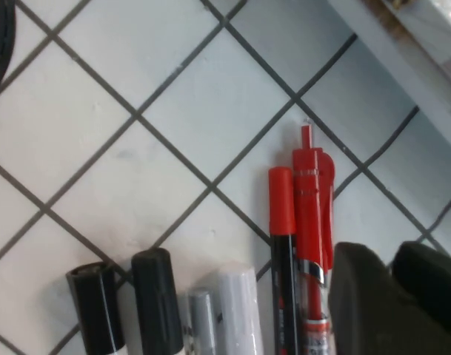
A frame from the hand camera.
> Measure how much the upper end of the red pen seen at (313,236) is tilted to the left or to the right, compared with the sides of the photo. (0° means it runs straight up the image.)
To the left by 1 degree.
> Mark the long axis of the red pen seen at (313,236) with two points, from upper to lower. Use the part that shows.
(311,125) and (316,354)
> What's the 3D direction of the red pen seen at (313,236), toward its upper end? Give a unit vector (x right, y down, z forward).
[-0.03, -1.00, -0.05]
